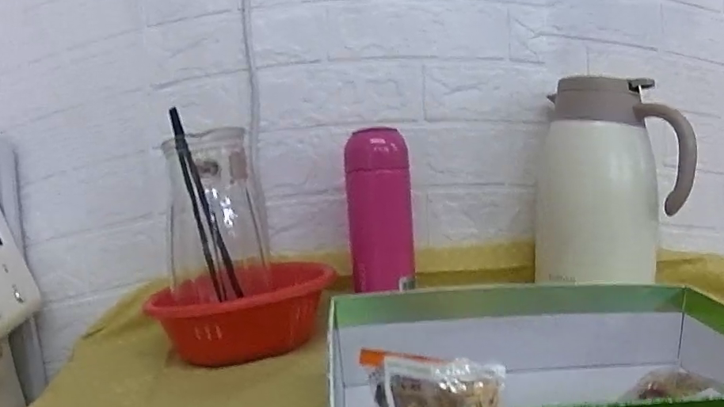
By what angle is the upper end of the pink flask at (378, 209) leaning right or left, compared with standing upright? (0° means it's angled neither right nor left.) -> Left by 3°
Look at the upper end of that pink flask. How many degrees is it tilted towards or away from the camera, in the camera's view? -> Towards by 3°
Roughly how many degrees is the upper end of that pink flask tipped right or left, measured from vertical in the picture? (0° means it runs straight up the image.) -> Left by 6°
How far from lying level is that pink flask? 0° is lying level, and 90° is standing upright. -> 86°
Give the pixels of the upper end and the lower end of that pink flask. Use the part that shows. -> (370, 128) and (387, 291)
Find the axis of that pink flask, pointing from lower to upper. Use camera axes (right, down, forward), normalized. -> x=-0.12, y=-0.99, z=-0.04
